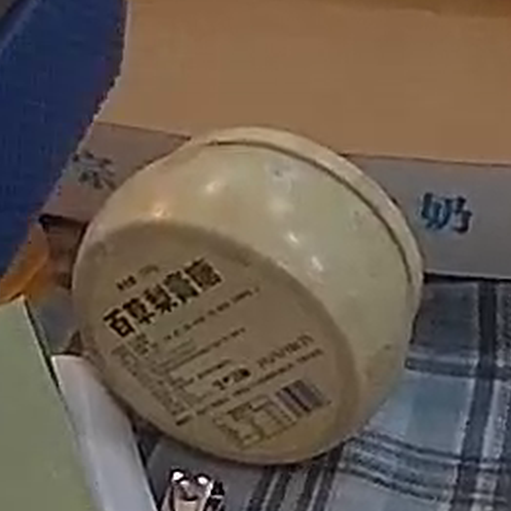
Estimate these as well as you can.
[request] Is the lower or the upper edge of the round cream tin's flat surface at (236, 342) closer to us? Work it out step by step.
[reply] Normal (right, down, forward): x=-0.36, y=0.48, z=-0.80
Result: upper
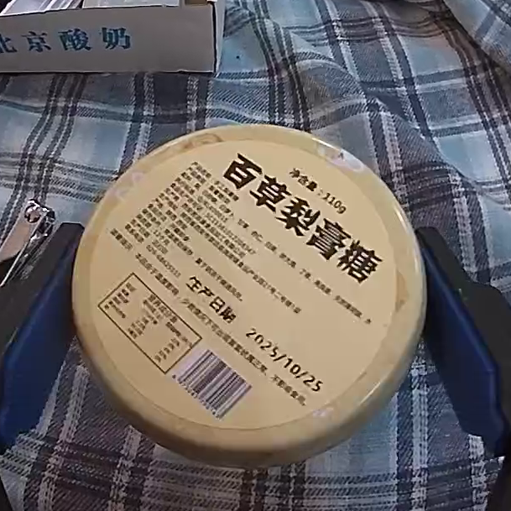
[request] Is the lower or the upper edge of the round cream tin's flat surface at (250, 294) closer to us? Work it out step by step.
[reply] Normal (right, down, forward): x=-0.08, y=-0.37, z=-0.93
Result: lower
